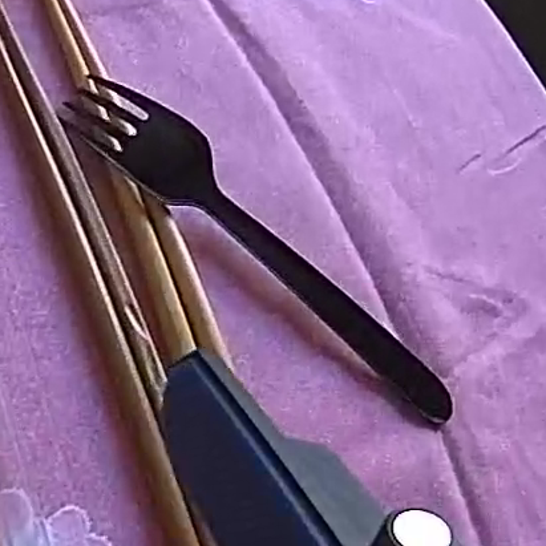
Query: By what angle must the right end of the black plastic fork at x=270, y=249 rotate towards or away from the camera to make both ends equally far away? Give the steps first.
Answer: Ends: right x=450, y=418; left x=77, y=87
Axis, left to right (right, down, forward): x=0.75, y=0.63, z=0.20
Result: turn it 11° towards the camera
